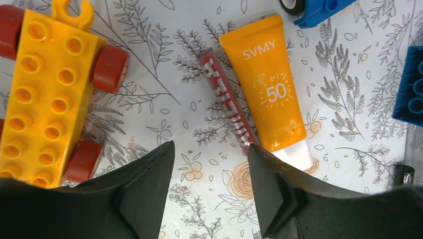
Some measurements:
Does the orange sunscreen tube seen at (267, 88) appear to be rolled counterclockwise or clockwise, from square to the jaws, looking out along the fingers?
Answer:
counterclockwise
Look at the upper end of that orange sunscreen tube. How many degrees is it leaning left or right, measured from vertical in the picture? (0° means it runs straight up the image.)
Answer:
left by 17°
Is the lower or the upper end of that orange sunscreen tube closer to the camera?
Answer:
upper
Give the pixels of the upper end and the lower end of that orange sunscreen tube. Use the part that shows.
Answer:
(248, 24) and (285, 149)
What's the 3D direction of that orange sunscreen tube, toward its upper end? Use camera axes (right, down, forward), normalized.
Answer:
(-0.35, -0.90, -0.25)
